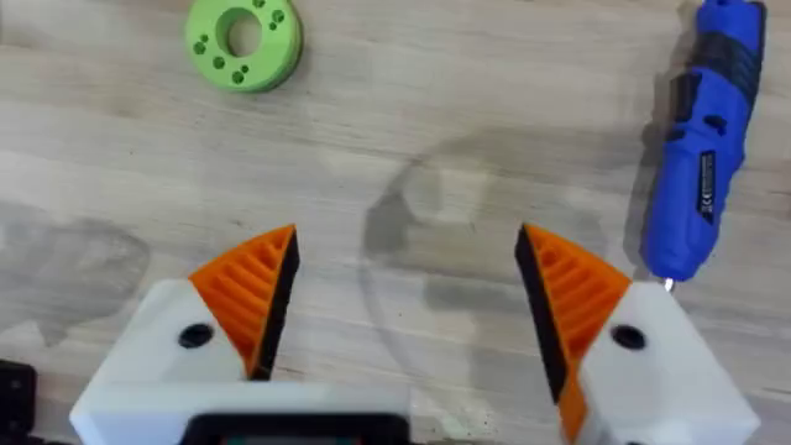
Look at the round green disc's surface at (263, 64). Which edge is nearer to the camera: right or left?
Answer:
right
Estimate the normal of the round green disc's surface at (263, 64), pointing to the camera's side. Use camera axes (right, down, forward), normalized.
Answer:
(-0.09, 0.13, -0.99)
